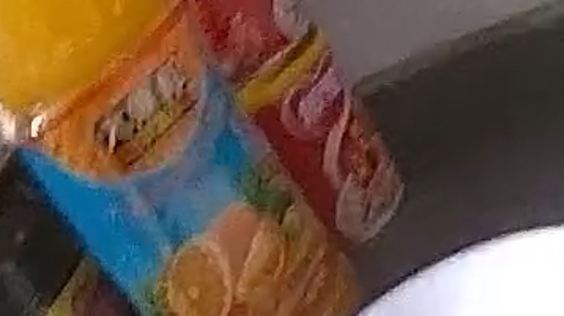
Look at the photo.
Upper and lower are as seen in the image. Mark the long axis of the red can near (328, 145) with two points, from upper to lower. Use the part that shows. (276, 61) and (383, 229)
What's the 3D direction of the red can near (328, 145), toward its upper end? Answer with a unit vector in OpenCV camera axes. x=-0.57, y=-0.75, z=-0.32
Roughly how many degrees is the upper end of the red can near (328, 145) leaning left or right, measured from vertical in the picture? left by 33 degrees
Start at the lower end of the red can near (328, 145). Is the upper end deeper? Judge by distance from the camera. nope
